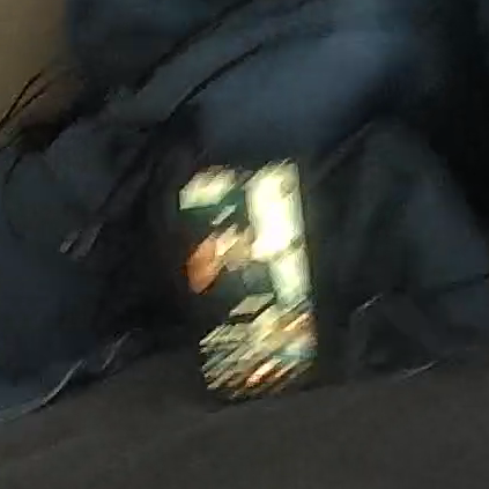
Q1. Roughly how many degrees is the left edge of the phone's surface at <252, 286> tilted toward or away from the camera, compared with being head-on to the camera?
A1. toward the camera by 5 degrees

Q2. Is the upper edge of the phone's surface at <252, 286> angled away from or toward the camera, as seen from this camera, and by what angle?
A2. away from the camera by 4 degrees

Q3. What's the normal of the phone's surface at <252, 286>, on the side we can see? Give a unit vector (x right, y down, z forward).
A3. [0.08, -0.12, -0.99]

